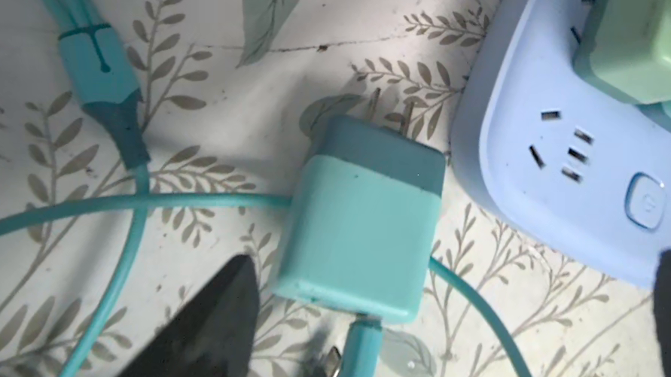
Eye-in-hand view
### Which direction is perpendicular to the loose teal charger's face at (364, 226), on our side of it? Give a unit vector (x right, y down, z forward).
[0.21, -0.09, -0.97]

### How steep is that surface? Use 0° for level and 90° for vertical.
13 deg

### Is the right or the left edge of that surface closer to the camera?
left

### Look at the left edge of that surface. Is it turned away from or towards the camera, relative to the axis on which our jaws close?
towards

